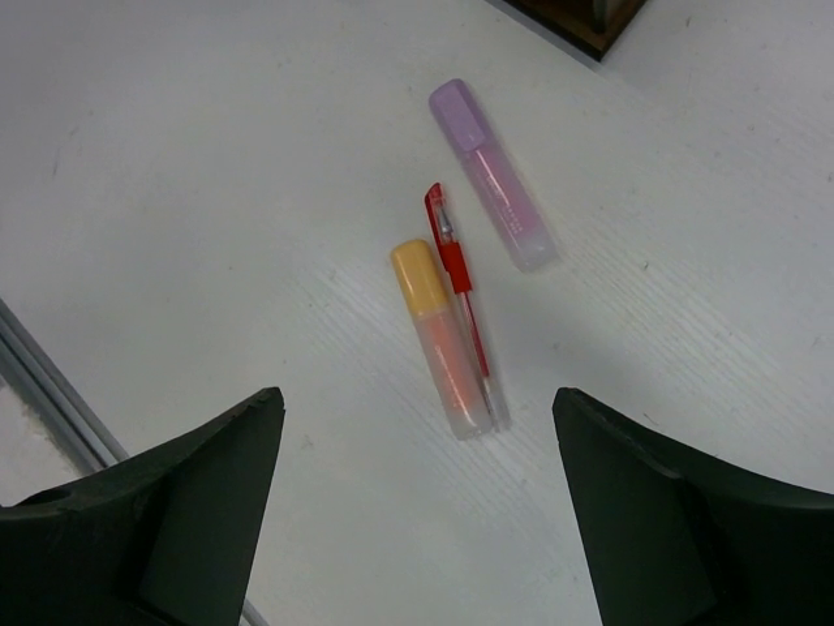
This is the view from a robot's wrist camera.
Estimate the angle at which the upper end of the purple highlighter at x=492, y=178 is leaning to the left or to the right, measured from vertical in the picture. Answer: Left by 29 deg
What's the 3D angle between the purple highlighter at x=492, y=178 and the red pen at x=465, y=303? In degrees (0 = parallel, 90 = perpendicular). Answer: 11 deg
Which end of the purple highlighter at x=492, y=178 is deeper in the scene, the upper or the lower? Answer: Upper
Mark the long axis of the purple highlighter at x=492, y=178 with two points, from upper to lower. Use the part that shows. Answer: x=441, y=86 and x=540, y=266
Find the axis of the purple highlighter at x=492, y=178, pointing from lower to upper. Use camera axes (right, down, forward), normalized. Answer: x=-0.46, y=-0.88, z=0.08
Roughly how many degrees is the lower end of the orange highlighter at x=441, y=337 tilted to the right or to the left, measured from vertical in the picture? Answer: Right by 20 deg
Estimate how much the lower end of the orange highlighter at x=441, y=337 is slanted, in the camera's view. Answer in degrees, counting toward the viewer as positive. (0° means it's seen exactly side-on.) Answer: 0
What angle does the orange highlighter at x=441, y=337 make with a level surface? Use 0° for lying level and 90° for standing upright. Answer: 3 deg
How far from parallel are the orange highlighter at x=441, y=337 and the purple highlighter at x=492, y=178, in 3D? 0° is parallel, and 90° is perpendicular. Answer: 8 deg
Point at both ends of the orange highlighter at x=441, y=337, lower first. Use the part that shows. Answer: x=476, y=435 and x=407, y=242
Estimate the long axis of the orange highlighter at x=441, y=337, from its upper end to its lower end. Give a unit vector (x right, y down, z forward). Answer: x=0.34, y=0.94, z=-0.06
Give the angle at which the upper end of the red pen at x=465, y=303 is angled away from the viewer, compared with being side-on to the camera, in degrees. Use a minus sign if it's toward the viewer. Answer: 4
